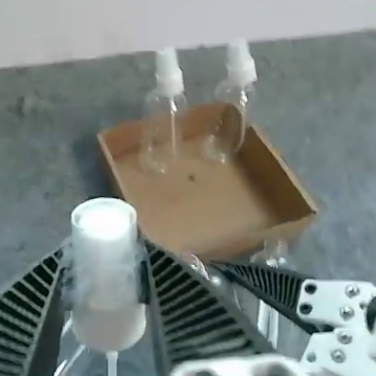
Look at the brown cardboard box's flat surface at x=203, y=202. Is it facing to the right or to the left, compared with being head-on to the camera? To the right.
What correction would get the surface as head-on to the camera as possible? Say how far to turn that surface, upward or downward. Turn it downward by 31°.
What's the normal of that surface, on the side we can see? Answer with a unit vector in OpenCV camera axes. (0.14, -0.53, -0.83)
